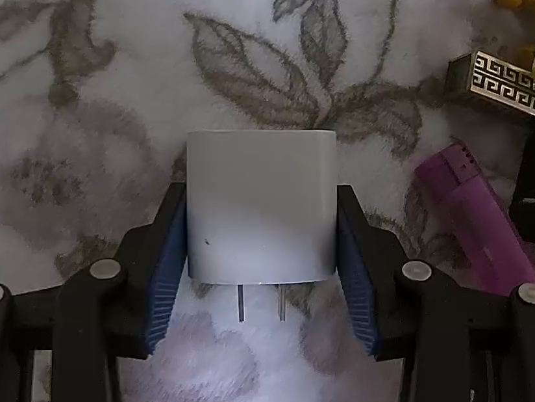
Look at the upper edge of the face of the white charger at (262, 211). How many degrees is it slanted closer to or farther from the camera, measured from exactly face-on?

closer to the camera by 6 deg

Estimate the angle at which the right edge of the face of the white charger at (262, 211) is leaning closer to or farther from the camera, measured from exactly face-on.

0 deg

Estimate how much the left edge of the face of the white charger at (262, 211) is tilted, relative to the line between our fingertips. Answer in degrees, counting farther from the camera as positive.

1

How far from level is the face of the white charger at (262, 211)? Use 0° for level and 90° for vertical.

2 deg

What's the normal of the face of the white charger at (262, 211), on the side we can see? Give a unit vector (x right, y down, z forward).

x=0.02, y=0.08, z=-1.00

